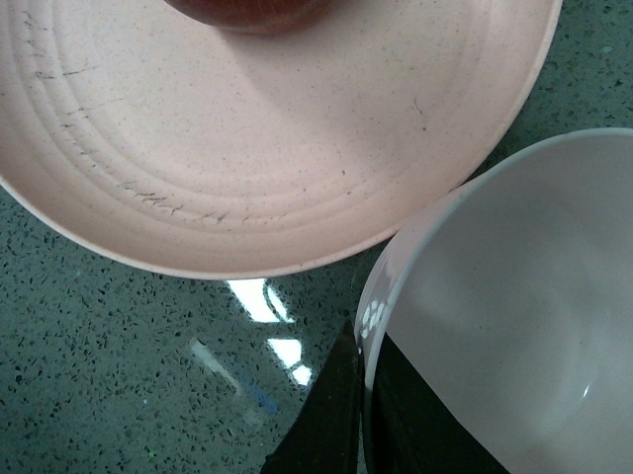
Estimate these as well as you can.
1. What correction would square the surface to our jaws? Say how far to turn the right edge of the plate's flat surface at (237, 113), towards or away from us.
Turn it 5 degrees away from us
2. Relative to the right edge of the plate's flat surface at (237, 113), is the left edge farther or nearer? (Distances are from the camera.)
Farther
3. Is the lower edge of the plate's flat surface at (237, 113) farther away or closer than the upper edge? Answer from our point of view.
Closer
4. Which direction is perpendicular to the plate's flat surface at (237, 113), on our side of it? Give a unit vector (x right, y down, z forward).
x=-0.07, y=-0.08, z=-0.99
